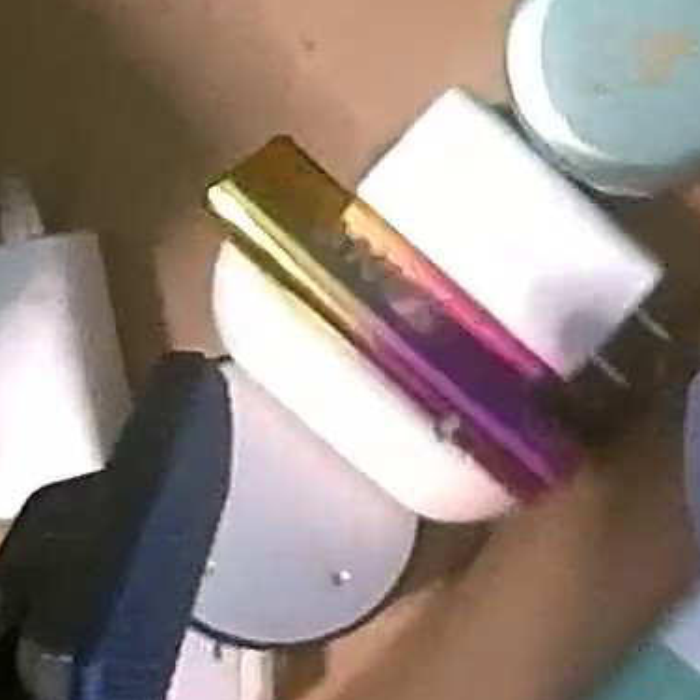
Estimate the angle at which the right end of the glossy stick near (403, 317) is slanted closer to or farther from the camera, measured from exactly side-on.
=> closer by 2°
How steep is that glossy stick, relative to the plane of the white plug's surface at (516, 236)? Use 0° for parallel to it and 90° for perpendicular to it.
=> 2°
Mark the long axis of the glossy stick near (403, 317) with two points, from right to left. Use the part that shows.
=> (575, 468) and (233, 162)
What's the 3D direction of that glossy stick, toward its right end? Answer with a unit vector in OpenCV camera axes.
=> (0.74, 0.67, -0.05)
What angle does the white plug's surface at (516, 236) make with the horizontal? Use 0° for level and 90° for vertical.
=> 2°
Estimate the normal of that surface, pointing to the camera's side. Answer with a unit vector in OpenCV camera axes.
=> (-0.17, 0.17, -0.97)
